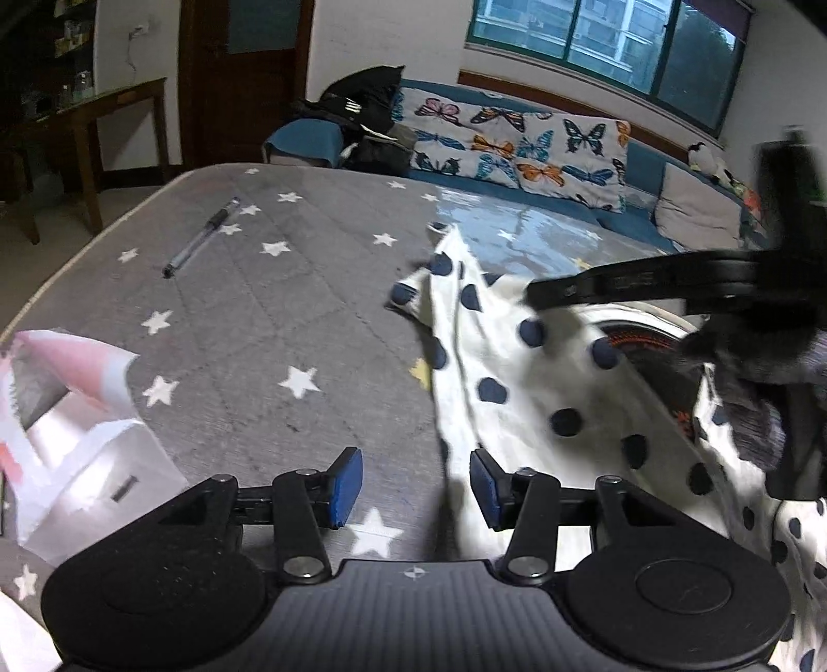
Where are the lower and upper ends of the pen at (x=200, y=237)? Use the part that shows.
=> (x=165, y=278) and (x=239, y=199)
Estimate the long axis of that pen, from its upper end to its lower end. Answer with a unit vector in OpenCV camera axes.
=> [-0.07, 0.68, -0.73]
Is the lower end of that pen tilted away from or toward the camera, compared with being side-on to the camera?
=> Toward the camera.
